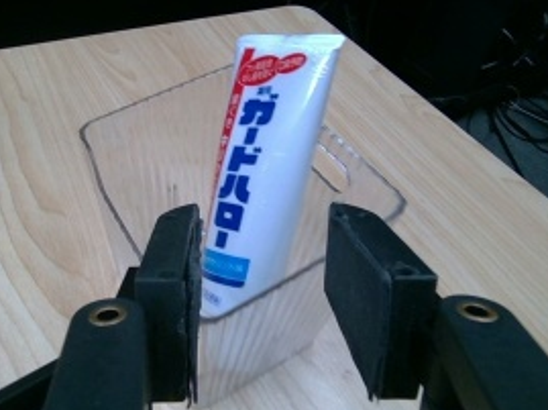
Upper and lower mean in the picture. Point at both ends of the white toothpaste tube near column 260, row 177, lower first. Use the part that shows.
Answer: column 227, row 323 and column 294, row 24
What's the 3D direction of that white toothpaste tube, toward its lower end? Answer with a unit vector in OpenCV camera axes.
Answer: [-0.22, 0.96, 0.18]
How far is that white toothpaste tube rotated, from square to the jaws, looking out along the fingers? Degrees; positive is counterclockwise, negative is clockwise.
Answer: -11
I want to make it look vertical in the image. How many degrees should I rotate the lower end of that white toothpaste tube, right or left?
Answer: turn it 13 deg right
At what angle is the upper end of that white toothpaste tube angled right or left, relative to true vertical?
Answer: 1 deg right
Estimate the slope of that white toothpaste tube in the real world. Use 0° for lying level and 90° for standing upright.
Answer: 53 deg
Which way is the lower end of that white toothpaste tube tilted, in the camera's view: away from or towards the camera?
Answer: away
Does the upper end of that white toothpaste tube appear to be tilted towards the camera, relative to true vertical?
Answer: no
